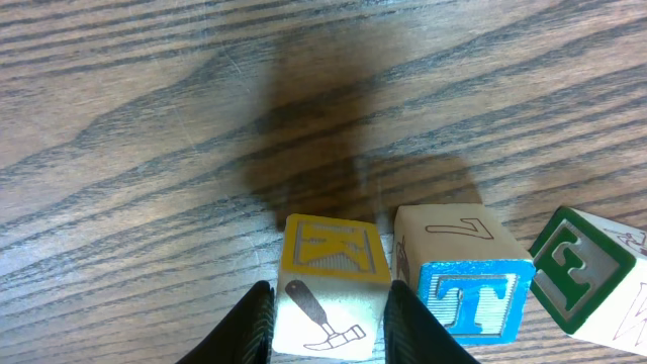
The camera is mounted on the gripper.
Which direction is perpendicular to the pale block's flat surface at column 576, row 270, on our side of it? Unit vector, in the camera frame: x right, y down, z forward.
(-0.95, -0.30, -0.14)
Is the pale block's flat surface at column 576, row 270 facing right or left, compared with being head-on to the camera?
Left.
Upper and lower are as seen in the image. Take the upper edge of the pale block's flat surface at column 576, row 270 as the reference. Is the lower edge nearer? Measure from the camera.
Yes.
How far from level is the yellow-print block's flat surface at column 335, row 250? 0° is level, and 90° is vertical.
85°.
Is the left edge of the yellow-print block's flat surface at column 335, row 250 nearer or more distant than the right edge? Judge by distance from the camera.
Nearer.
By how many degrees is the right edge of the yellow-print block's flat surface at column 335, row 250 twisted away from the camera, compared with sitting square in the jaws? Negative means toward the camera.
6
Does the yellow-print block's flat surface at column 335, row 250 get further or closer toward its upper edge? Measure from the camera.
Further.
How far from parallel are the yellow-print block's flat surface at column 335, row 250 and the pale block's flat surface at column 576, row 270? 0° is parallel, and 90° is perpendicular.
78°.
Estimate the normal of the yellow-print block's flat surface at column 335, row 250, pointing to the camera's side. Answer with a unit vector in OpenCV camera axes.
(0.12, -0.87, -0.48)
